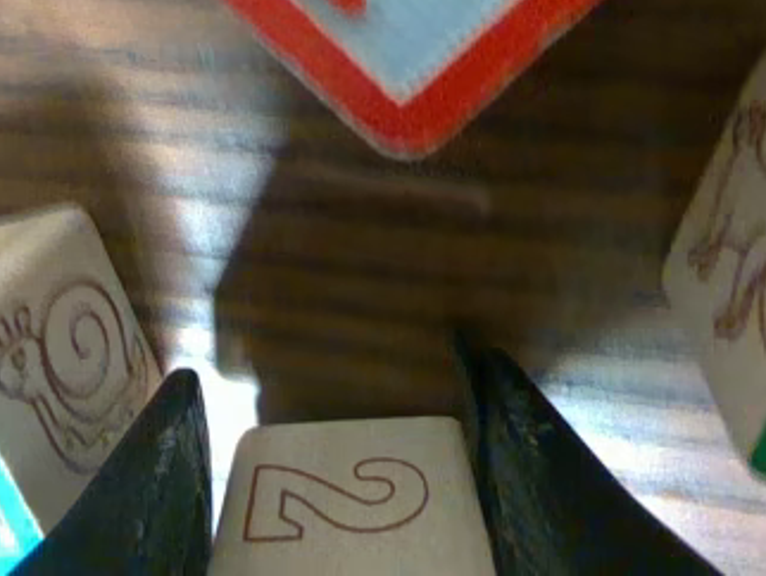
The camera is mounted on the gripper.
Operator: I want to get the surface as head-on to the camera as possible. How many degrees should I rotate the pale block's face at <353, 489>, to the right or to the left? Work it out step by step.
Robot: Normal (right, down, forward): x=-0.04, y=-0.88, z=-0.47
Result: Turn it 4° right
